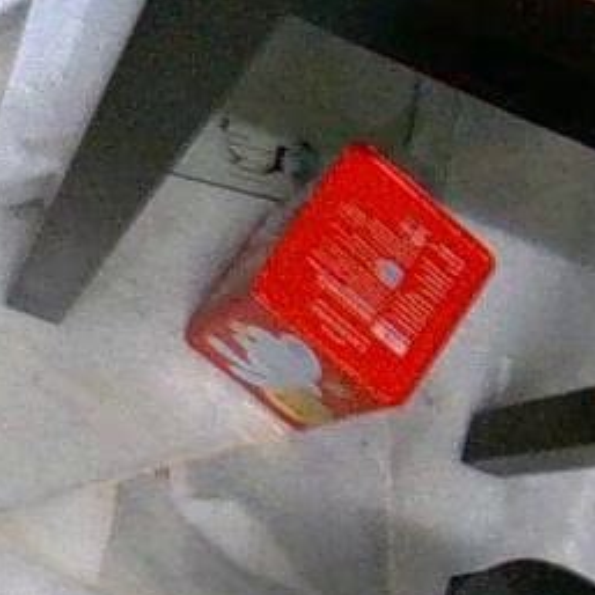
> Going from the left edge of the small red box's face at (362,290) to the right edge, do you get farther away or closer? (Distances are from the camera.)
farther away
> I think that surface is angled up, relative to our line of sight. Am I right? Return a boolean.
true
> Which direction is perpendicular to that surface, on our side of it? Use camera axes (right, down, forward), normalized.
[0.36, -0.14, -0.92]
